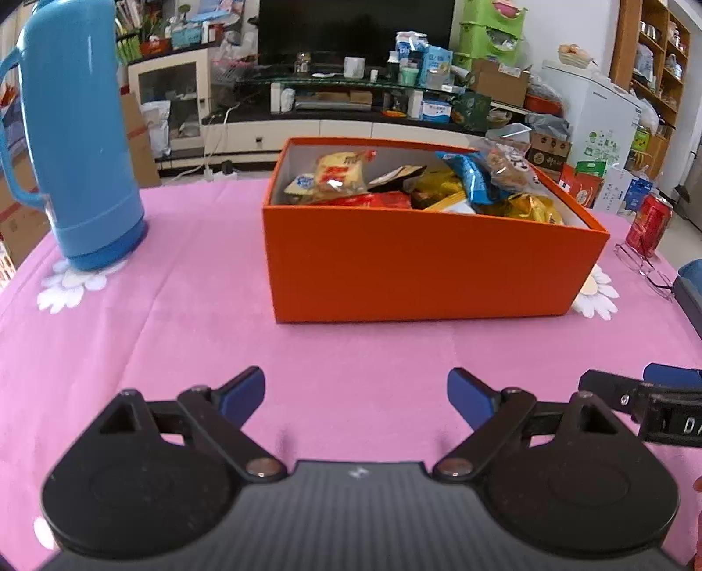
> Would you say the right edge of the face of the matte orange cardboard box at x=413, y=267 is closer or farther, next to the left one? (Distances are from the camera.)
farther
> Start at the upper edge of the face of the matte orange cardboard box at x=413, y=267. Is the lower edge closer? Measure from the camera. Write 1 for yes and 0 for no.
0
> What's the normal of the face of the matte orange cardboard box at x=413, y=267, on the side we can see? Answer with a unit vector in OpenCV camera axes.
(0.07, 0.66, -0.75)
